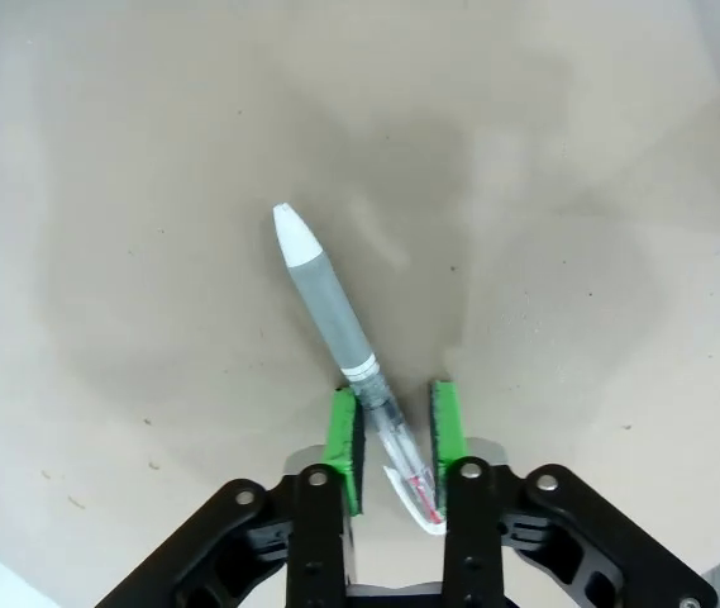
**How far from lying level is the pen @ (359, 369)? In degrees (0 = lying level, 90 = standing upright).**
1 deg

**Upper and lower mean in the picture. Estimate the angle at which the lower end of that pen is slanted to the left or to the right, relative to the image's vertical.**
Right by 26 deg

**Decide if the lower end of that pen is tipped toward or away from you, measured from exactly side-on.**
Away

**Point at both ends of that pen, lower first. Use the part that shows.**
(443, 532) and (280, 203)

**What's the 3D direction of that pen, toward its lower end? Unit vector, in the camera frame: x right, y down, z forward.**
x=0.37, y=0.83, z=0.42

